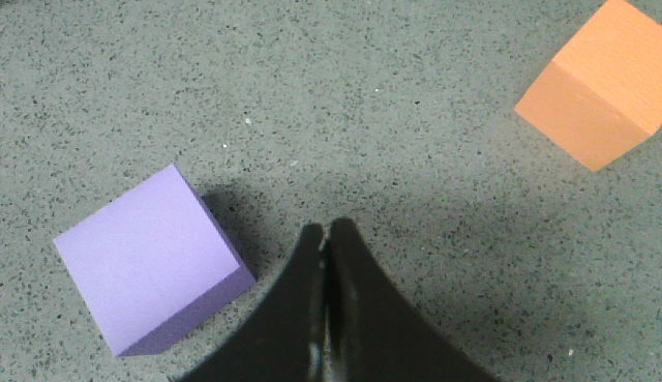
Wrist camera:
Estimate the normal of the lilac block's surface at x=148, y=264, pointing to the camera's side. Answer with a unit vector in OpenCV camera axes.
[0.02, -0.25, -0.97]
